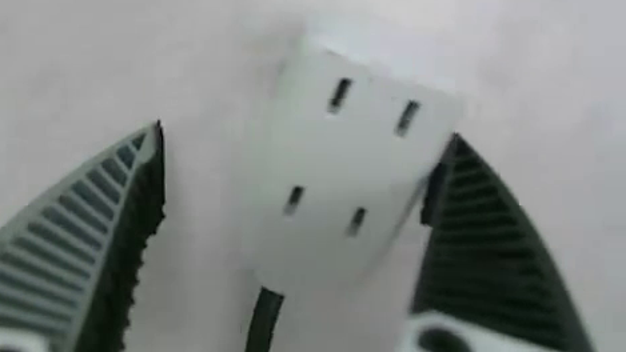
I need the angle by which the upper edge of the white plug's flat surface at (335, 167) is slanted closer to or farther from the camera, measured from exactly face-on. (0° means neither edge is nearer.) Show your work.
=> Normal (right, down, forward): x=0.09, y=0.54, z=-0.83
Result: closer to the camera by 32 deg
